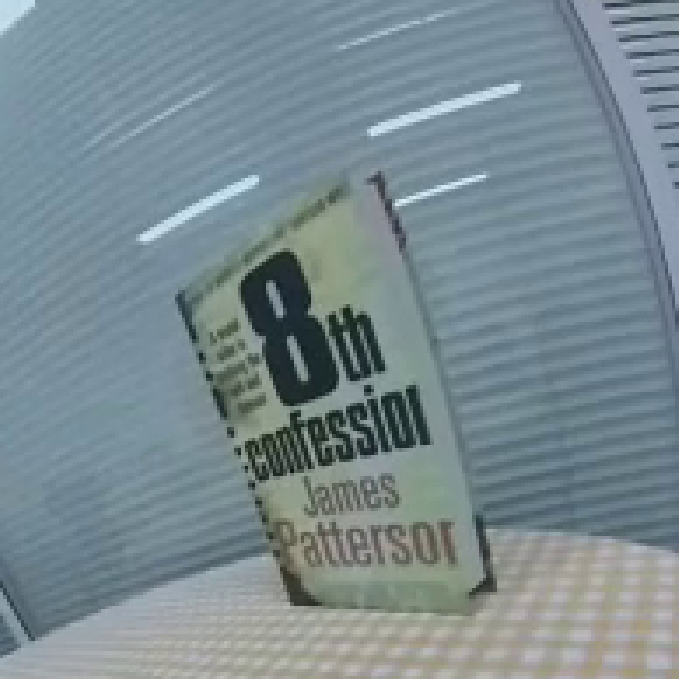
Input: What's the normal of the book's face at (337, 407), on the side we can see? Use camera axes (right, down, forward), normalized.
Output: (-0.63, 0.13, -0.76)
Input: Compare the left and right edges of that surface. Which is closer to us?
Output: the right edge
